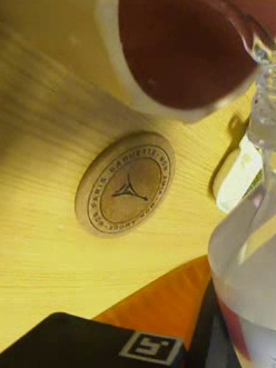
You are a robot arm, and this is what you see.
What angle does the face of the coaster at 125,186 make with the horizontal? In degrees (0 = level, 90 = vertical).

0 deg.

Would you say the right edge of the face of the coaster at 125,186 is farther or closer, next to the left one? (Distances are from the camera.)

Farther.

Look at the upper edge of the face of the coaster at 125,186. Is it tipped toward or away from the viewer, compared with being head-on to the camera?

Toward.

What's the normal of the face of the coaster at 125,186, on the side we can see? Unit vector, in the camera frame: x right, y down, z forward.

(0.68, 0.43, -0.59)

